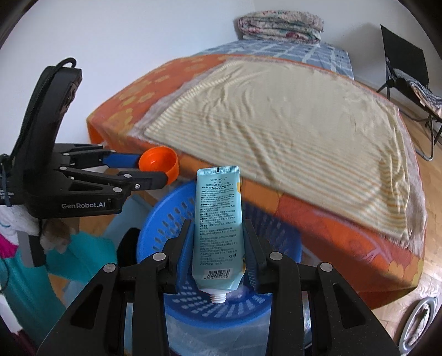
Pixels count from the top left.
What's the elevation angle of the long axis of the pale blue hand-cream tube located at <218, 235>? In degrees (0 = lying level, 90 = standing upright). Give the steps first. Ends: upper <217, 165>; lower <218, 303>
Axis, lower to upper (right, down, forward): [-0.01, -0.78, 0.62]
Up: [-0.15, -0.56, -0.81]
Result: 4 deg.
